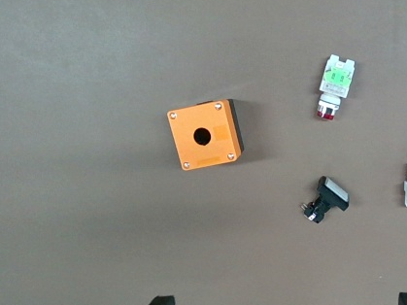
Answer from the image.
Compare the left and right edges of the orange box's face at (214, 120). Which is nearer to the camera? Right
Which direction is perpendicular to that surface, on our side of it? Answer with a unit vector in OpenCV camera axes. [-0.25, 0.20, -0.95]
